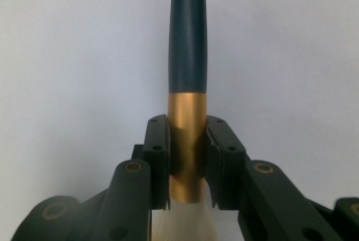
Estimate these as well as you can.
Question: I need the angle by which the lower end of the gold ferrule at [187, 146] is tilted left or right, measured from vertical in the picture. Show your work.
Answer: Ends: lower [185, 202]; upper [188, 92]
Result: 1° left.

